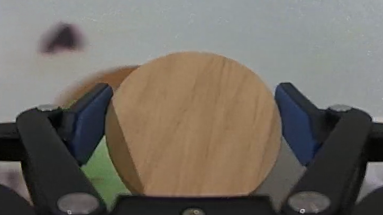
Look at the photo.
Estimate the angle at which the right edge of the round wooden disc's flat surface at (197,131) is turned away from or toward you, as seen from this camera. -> toward me by 1°
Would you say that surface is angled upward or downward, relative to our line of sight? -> upward
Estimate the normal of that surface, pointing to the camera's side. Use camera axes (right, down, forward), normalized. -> (-0.03, -0.47, -0.88)
